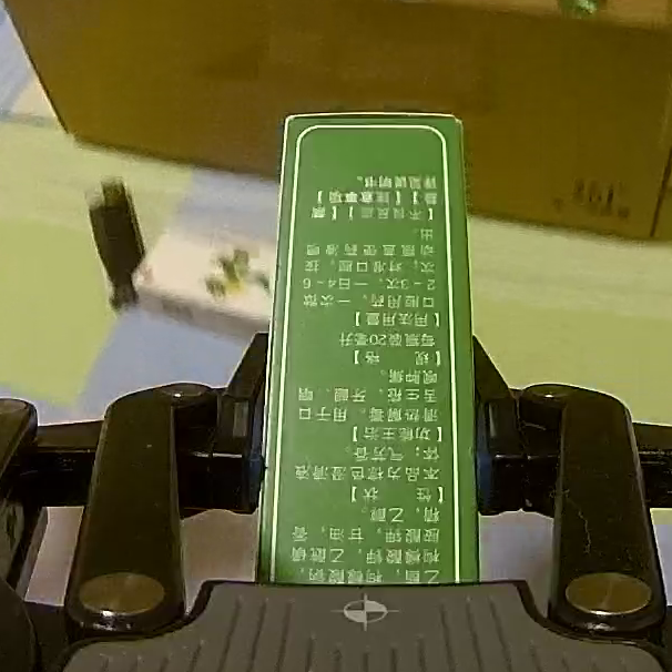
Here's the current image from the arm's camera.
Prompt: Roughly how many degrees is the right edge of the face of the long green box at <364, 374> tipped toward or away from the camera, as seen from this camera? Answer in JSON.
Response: {"direction": "toward", "degrees": 2}

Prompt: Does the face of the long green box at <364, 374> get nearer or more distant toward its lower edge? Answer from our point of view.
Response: nearer

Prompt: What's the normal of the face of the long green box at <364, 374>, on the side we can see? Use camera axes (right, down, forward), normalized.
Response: (-0.06, -0.37, -0.93)

